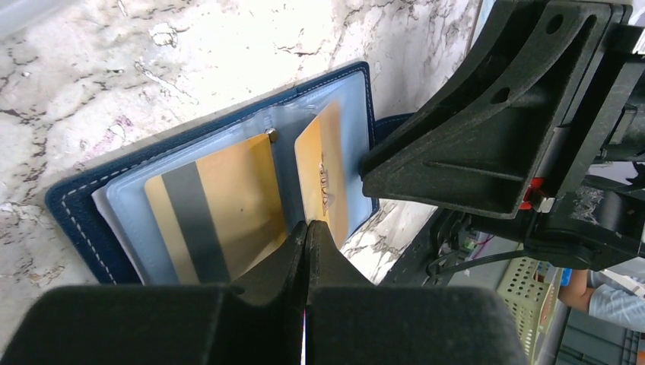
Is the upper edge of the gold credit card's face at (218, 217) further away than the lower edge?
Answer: No
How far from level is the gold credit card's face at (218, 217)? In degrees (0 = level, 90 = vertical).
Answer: 1°
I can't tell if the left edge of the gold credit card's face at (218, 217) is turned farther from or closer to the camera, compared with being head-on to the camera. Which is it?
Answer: Closer
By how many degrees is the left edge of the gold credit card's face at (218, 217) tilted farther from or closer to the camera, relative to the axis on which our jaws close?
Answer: Closer by 49°
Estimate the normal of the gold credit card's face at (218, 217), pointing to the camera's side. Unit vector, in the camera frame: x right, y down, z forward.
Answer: (0.75, 0.20, -0.63)
